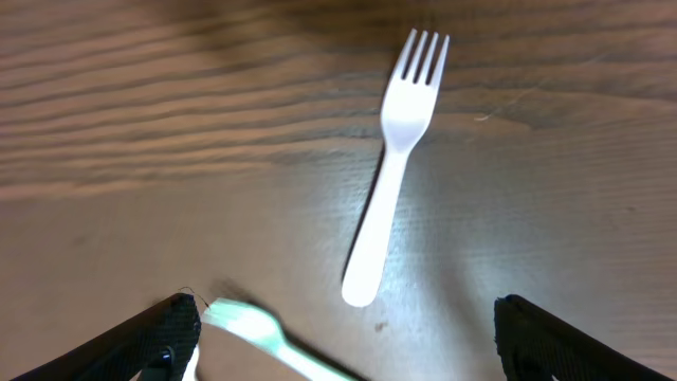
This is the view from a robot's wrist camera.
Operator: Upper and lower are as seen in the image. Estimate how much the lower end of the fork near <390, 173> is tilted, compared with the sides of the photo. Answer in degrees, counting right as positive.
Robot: -14
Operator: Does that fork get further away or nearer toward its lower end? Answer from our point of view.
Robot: Further away
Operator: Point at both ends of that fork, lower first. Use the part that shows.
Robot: <356, 306> and <425, 31>
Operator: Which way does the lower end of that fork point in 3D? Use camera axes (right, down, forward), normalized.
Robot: (-0.18, 0.91, 0.37)
